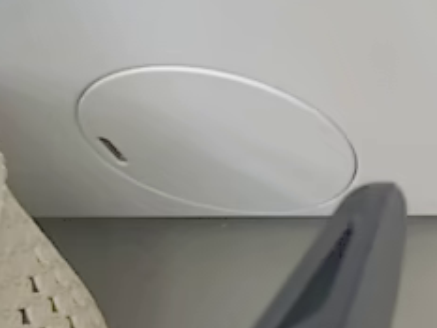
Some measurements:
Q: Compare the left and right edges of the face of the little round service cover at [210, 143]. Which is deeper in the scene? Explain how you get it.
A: Normal (right, down, forward): x=-0.24, y=0.85, z=-0.47
Result: left
